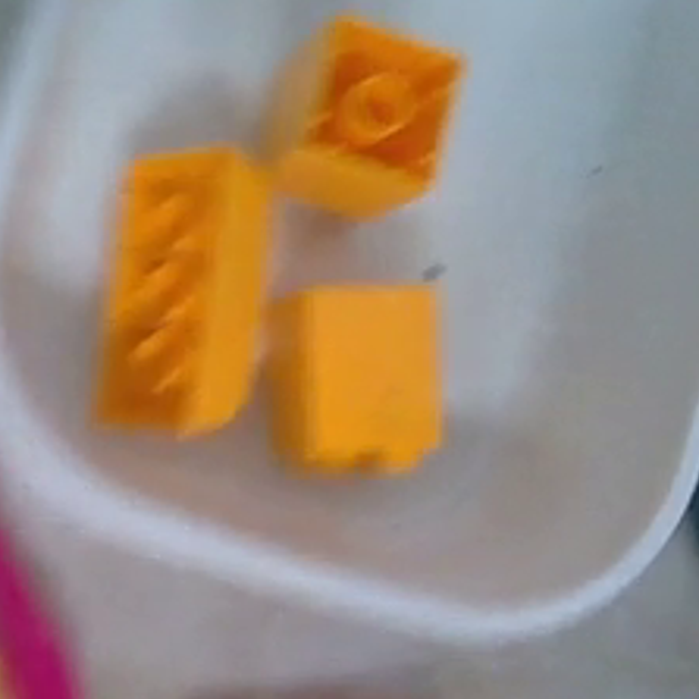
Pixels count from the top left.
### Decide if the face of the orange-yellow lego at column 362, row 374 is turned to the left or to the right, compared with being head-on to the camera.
right

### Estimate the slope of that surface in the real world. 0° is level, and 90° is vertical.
2°

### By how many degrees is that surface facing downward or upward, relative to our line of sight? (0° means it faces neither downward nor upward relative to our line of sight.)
up by 5°

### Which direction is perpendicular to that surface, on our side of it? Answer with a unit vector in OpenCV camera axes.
[0.41, -0.09, -0.91]

